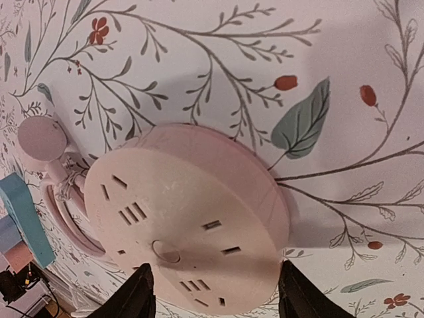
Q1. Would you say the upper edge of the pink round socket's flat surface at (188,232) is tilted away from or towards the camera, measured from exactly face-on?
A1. Towards the camera.

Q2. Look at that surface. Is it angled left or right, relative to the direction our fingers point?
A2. Left.

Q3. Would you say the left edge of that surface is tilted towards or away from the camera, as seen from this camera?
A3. Away from the camera.

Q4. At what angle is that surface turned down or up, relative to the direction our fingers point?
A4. Up by 2°.

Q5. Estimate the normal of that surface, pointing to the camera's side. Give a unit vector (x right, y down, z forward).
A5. (-0.33, 0.37, -0.87)

